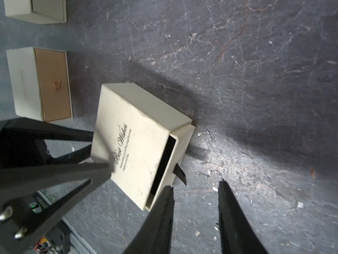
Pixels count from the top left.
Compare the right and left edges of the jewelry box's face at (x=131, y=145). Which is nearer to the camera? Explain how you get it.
Normal (right, down, forward): (-0.58, 0.21, -0.79)
Result: the right edge

